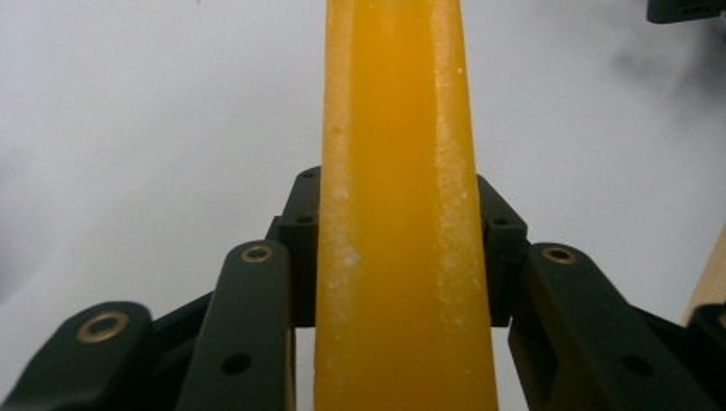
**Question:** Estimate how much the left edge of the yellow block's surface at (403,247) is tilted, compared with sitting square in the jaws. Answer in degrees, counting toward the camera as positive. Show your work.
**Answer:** Normal (right, down, forward): (-0.03, -0.29, -0.96)
Line between the fingertips: (1.00, 0.00, 0.00)
Result: -2

